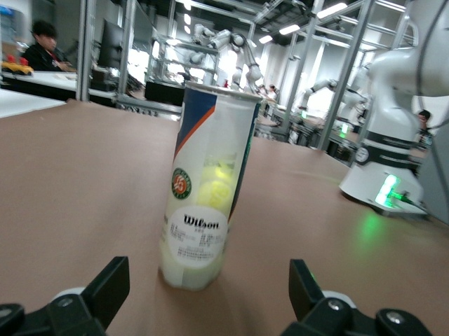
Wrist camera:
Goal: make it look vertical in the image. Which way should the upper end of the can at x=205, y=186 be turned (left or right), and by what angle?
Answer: turn it left by 11 deg
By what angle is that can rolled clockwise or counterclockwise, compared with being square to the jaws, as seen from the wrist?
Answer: clockwise by 13 deg
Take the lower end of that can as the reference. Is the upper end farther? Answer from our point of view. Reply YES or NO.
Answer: NO
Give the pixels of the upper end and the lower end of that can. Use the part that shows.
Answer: x=223, y=87 and x=186, y=289
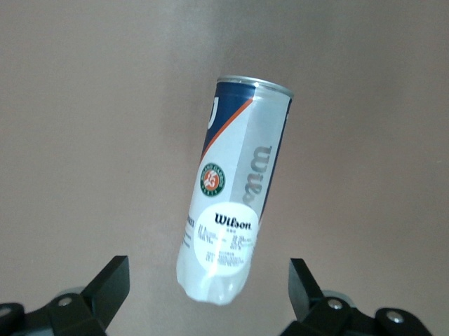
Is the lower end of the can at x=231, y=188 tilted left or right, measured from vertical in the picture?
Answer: left
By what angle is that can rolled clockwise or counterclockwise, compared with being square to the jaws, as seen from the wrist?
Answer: clockwise by 15 deg
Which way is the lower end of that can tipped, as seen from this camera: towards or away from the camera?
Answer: away
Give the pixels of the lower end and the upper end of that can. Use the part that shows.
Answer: x=202, y=301 and x=260, y=79
